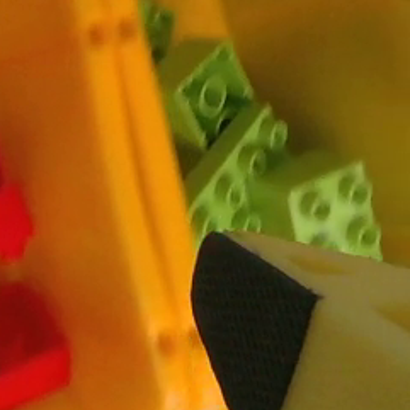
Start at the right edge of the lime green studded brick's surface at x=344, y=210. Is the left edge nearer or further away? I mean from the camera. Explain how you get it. Normal (right, down, forward): x=0.60, y=0.23, z=-0.77
Result: Nearer
